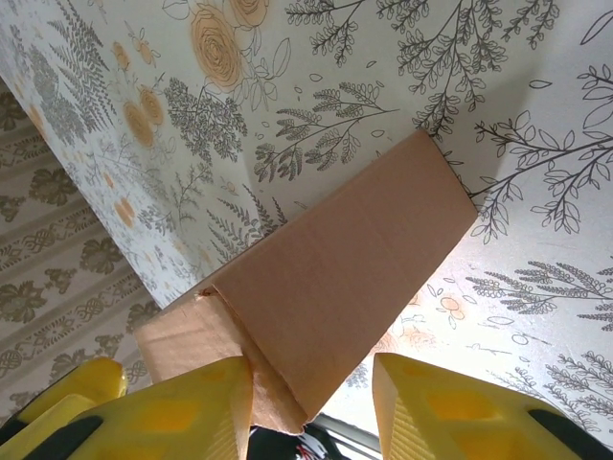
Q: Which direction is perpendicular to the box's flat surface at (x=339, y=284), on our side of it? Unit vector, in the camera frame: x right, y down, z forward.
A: [0.49, -0.19, -0.85]
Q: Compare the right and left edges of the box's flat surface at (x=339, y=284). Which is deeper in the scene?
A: Right.
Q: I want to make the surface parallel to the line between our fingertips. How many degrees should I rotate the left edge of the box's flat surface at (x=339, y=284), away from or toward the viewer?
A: Turn it away from the viewer by 30°.
